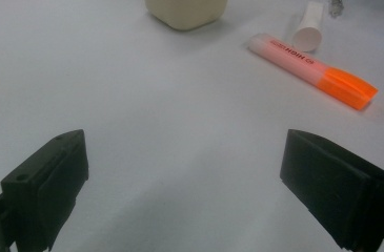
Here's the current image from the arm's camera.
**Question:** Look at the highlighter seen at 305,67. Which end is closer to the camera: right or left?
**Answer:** The right end.

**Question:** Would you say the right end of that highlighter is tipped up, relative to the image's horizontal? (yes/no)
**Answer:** No.

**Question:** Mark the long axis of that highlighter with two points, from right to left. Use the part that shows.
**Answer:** 370,101 and 251,38

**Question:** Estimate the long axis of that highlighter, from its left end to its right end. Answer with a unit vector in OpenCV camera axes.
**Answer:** [0.69, 0.62, -0.39]

